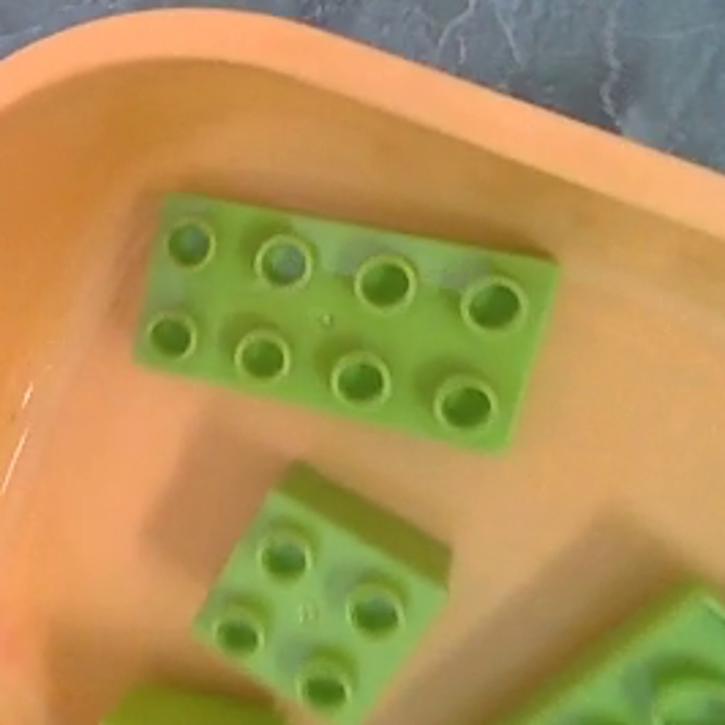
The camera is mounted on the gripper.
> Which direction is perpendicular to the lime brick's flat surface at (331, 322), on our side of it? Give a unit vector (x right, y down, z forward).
x=-0.06, y=0.17, z=-0.98
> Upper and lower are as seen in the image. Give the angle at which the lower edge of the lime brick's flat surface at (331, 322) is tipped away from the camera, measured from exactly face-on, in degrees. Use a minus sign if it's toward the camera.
8
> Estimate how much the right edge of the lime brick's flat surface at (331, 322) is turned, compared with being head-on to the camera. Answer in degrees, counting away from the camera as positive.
-5
